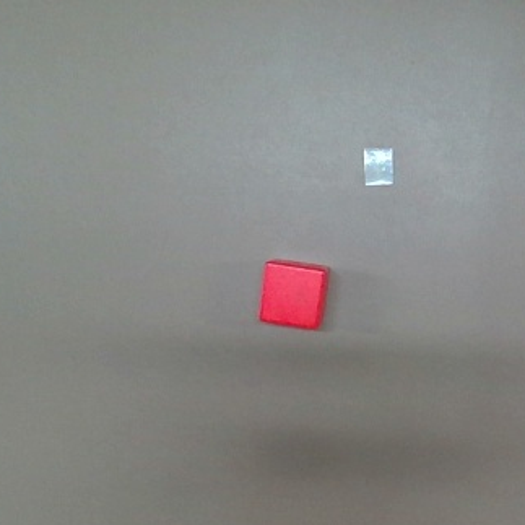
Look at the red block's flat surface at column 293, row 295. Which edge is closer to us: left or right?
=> Right.
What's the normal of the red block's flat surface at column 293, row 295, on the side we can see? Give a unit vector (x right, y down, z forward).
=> [-0.20, 0.02, -0.98]
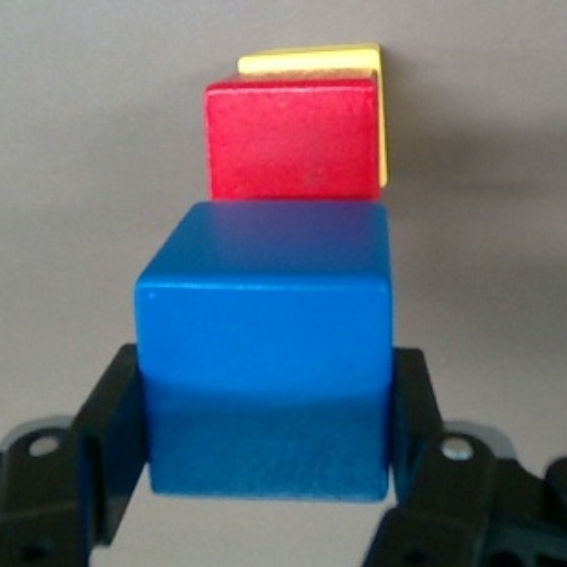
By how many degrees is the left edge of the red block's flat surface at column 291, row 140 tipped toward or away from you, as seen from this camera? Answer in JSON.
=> {"direction": "away", "degrees": 11}
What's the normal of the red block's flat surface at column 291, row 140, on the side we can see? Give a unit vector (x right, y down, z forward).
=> [-0.20, 0.32, -0.92]
